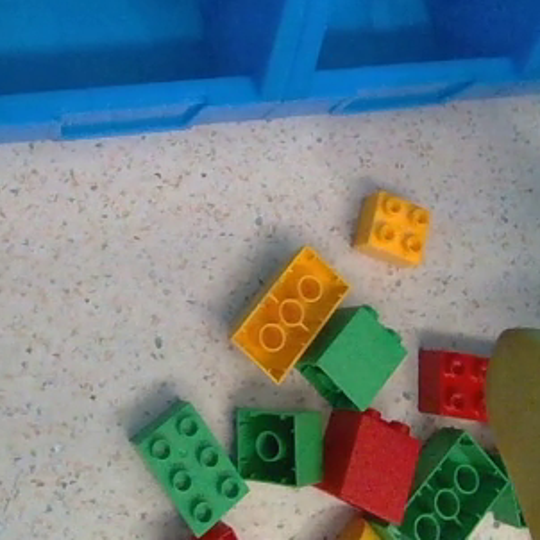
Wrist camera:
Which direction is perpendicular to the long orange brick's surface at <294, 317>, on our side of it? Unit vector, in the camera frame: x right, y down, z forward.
x=0.32, y=-0.15, z=-0.94
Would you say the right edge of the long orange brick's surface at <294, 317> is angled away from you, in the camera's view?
Yes
